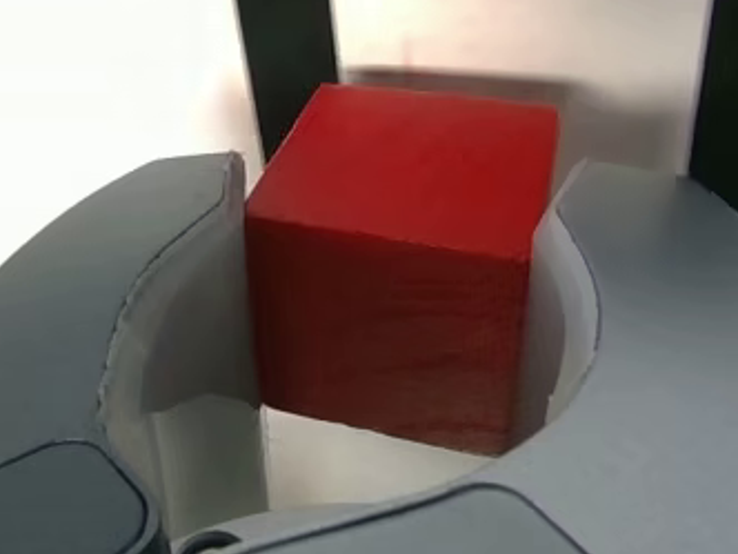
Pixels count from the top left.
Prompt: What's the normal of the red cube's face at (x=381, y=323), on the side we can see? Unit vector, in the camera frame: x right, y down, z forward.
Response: (-0.19, 0.55, -0.81)

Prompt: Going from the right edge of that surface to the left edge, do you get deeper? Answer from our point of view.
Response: yes

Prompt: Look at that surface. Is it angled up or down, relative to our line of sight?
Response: down

